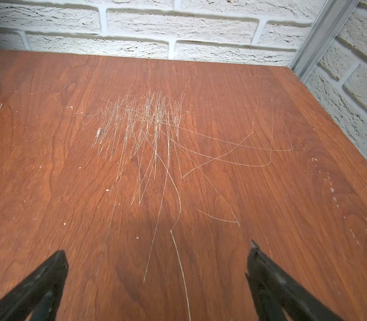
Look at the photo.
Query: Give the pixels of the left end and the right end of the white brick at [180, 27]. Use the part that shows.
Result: [107, 21] and [254, 34]
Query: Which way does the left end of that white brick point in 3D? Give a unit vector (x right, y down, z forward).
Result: x=-0.99, y=-0.06, z=-0.15
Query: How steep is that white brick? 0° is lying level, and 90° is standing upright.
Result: 0 degrees.
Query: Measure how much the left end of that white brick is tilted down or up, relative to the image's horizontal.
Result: 5 degrees up.
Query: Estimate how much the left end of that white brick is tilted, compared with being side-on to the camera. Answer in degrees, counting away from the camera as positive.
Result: -5
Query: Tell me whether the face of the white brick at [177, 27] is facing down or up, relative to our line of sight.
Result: Down.
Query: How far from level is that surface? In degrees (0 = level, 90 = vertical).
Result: 87 degrees.
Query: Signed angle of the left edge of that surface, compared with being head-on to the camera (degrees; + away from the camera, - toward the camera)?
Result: -3
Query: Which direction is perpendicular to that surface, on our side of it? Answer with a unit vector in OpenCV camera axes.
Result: x=0.06, y=0.75, z=-0.65
